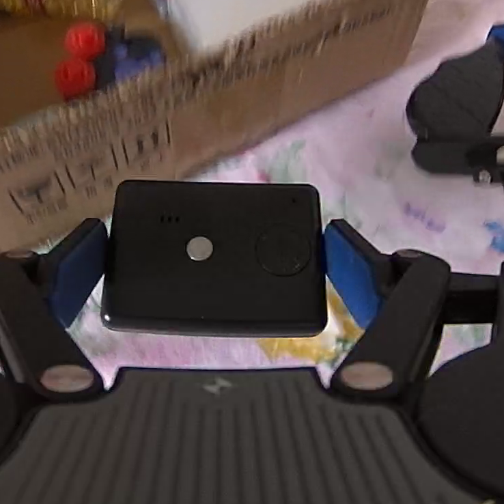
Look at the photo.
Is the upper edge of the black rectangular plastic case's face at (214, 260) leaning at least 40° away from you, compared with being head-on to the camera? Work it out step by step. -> Normal (right, down, forward): (0.03, -0.35, -0.94)
Result: No
